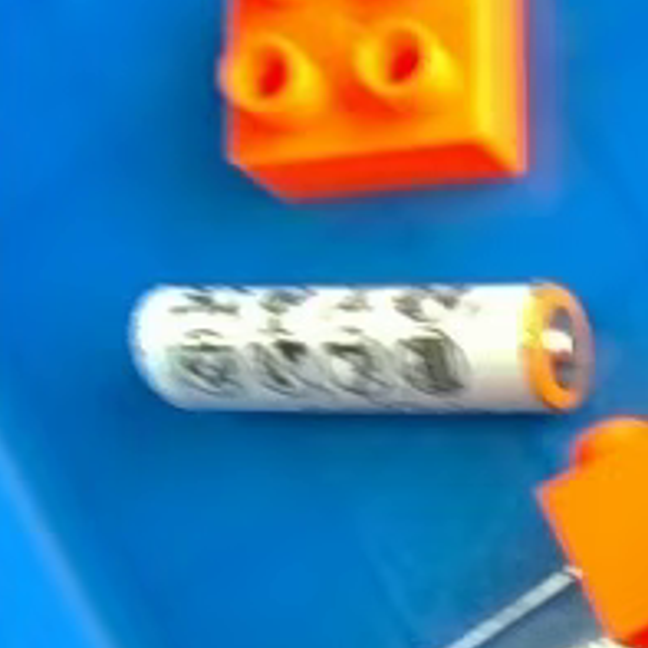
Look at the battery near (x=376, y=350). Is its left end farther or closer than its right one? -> Farther
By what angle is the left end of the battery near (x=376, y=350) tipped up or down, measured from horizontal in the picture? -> Down by 1°
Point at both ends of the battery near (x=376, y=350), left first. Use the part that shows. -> (x=133, y=353) and (x=591, y=347)
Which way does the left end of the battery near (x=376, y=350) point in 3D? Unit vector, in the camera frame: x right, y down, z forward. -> [-0.85, 0.07, 0.53]
